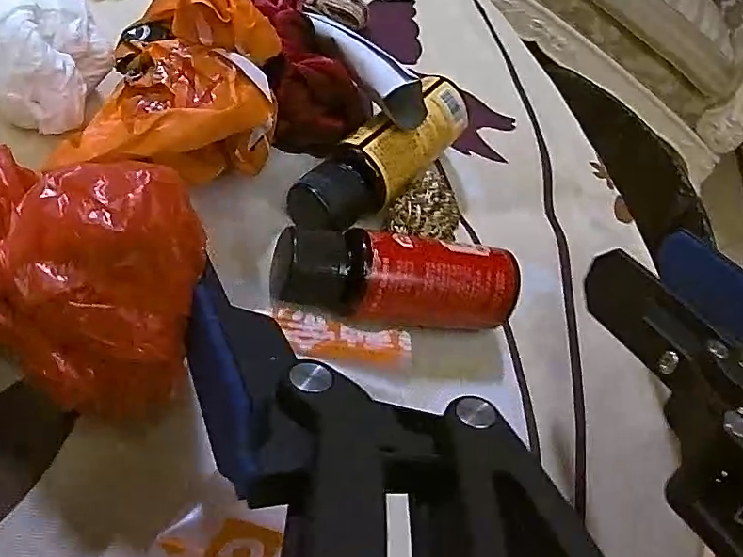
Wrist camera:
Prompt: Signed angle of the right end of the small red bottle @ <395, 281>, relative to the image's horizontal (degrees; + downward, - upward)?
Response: 8

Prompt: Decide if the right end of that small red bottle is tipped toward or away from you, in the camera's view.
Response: Away.

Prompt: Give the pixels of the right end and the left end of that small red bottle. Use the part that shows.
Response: <518, 296> and <271, 263>

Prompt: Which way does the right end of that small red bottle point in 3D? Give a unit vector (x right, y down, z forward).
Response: (0.92, 0.15, 0.37)

